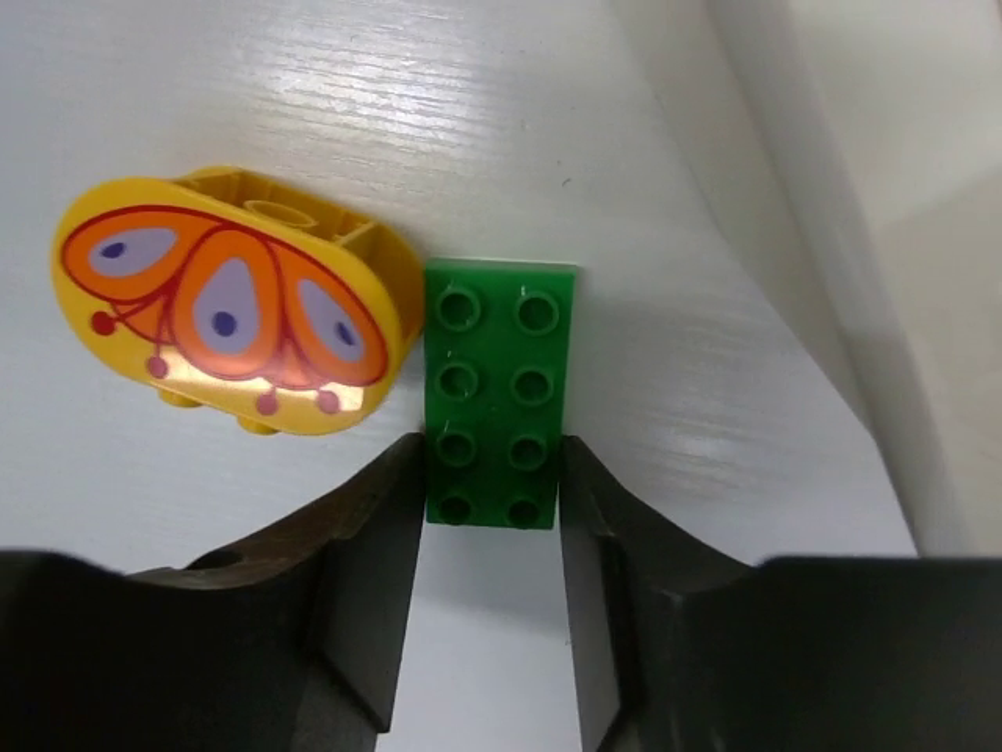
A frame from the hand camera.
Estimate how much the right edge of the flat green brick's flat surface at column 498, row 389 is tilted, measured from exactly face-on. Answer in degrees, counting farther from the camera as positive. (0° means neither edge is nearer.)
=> -4
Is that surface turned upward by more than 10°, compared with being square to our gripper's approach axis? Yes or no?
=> yes
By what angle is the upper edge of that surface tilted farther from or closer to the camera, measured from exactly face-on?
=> 20° closer
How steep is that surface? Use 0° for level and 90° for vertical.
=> 4°
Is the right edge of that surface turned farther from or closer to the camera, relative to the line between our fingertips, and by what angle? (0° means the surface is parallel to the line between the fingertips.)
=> 2° closer
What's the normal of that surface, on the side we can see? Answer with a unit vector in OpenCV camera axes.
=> (-0.06, 0.31, -0.95)
